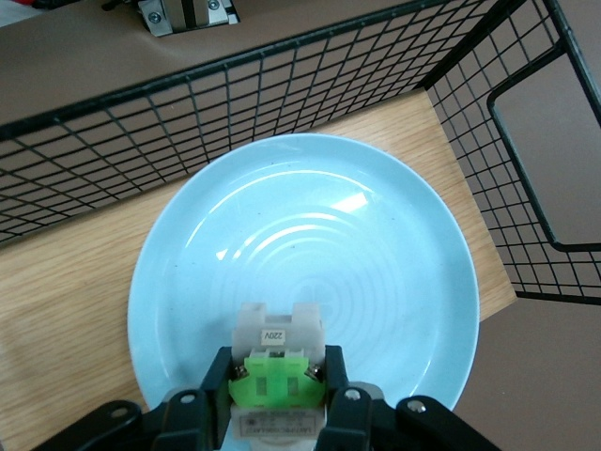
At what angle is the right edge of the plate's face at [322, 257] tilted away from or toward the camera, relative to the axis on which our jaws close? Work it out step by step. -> Normal (right, down, forward): (0.21, -0.12, -0.97)
Line between the fingertips: (1.00, -0.02, -0.01)
Result: 13 degrees away.
